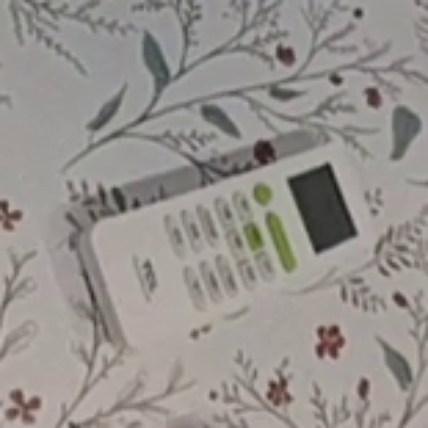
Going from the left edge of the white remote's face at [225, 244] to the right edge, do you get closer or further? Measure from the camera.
further
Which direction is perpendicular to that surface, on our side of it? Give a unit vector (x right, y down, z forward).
[0.52, -0.18, -0.84]
